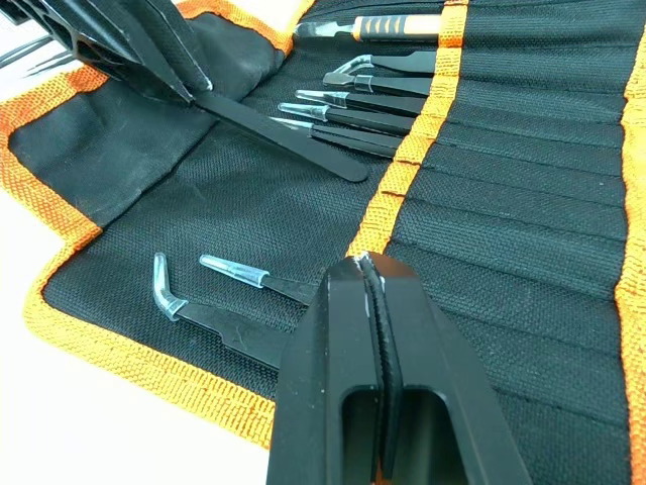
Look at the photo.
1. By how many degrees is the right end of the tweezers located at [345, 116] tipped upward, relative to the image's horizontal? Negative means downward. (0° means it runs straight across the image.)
-9
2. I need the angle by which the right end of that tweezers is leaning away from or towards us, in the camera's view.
towards us by 26°
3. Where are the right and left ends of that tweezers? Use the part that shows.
[412, 127] and [278, 106]
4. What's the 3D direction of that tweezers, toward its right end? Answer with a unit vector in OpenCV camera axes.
[0.87, 0.28, -0.41]
